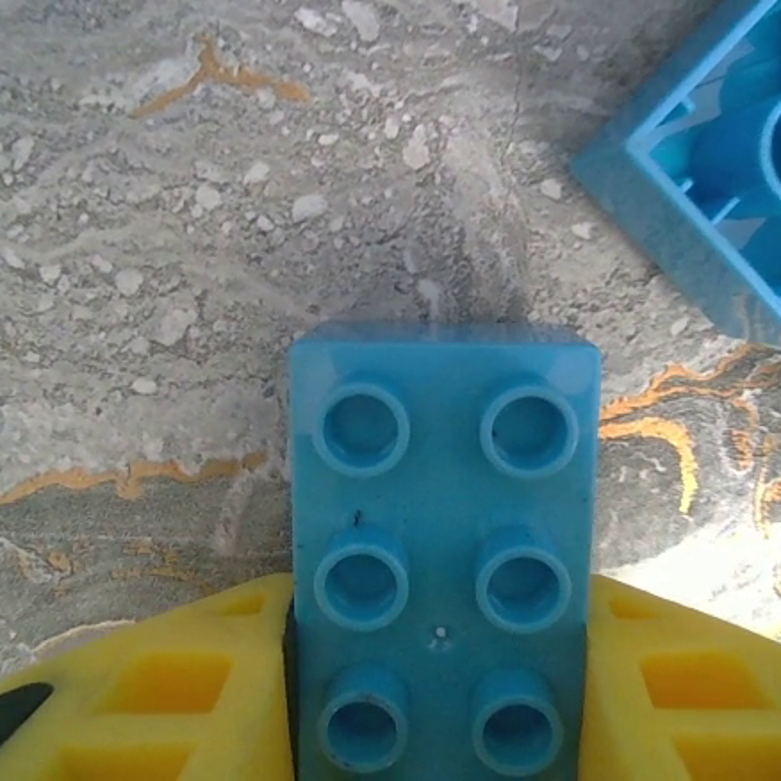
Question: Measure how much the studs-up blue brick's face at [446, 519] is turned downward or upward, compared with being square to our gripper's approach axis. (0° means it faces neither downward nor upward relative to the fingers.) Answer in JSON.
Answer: {"direction": "up", "degrees": 19}

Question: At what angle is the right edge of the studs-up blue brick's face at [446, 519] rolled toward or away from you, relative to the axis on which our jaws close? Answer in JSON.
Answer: {"direction": "away", "degrees": 2}

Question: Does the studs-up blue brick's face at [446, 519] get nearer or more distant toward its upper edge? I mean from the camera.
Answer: Nearer.

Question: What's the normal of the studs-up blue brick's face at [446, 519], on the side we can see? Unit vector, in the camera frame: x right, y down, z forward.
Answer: (-0.03, 0.17, -0.98)

